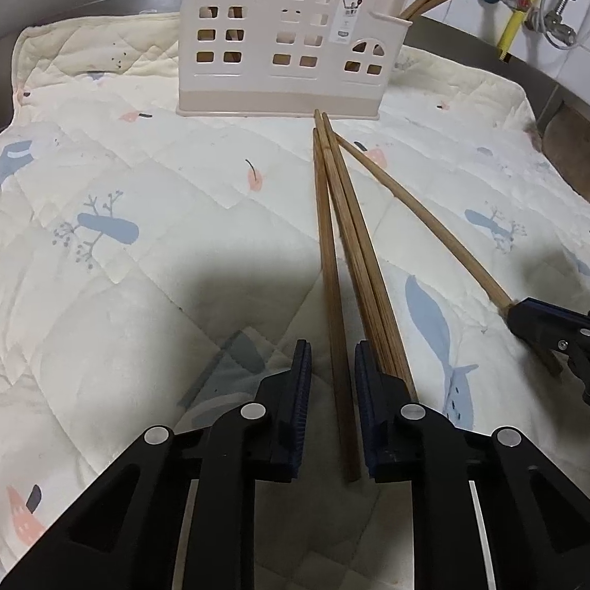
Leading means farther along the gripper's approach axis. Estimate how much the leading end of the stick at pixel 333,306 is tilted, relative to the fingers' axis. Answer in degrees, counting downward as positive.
-38
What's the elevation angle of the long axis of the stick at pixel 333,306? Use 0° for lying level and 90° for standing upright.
1°
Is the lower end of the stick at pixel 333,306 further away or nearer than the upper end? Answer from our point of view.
nearer
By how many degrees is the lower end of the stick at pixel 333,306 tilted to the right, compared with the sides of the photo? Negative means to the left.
6
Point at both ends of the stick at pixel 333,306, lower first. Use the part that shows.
352,482 and 315,128
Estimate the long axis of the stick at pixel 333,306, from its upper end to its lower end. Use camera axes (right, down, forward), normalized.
x=0.02, y=0.85, z=-0.53
